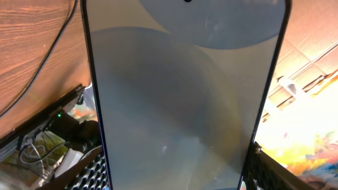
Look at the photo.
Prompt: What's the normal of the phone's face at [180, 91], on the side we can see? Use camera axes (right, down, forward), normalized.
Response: [-0.01, 0.37, -0.93]

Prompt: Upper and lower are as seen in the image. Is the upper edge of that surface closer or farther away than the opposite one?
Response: closer

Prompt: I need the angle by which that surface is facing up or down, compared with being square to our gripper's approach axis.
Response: up by 4 deg

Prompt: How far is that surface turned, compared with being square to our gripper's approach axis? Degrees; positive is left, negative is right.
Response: 0

